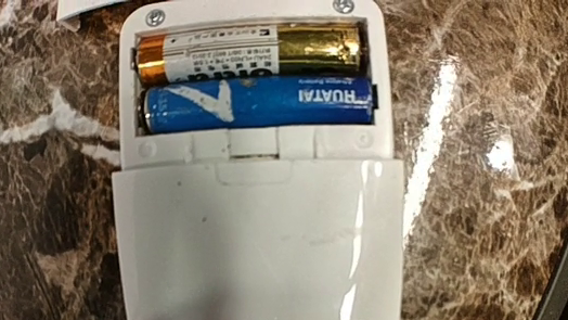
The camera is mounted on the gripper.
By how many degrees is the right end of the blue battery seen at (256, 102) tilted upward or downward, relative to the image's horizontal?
Up by 3°.

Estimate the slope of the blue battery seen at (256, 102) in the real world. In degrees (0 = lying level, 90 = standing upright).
2°.

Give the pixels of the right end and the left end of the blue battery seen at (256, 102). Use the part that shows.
(372, 100) and (142, 114)

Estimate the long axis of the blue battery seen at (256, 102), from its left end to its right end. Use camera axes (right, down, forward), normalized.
(1.00, -0.04, 0.01)

